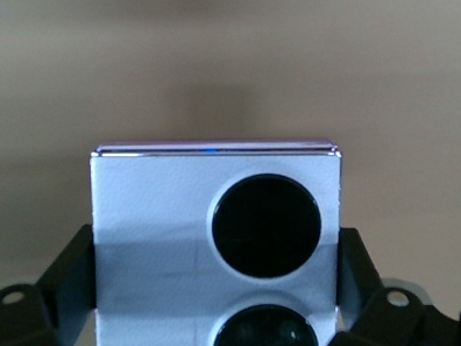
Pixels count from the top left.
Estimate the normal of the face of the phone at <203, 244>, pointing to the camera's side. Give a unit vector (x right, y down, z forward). (-0.04, 0.28, -0.96)
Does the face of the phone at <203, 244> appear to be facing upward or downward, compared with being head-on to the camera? down
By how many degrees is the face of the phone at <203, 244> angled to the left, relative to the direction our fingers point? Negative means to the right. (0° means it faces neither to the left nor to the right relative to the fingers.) 0
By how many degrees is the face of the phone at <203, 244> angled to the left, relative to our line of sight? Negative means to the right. 6
